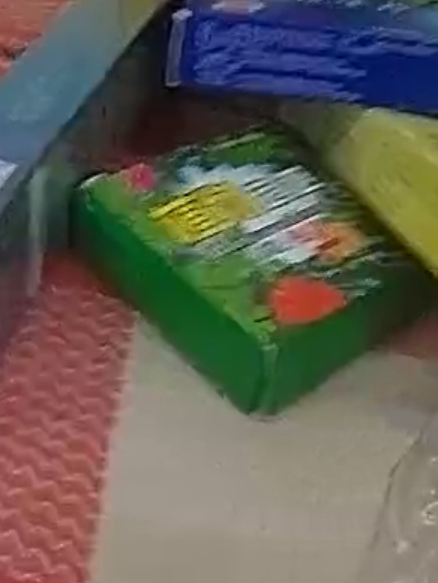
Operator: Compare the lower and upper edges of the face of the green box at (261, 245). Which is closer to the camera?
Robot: Lower
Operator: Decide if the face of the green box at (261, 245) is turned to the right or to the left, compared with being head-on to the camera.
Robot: Right
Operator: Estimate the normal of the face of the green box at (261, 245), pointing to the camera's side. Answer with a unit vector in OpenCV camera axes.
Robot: (0.20, -0.74, -0.65)
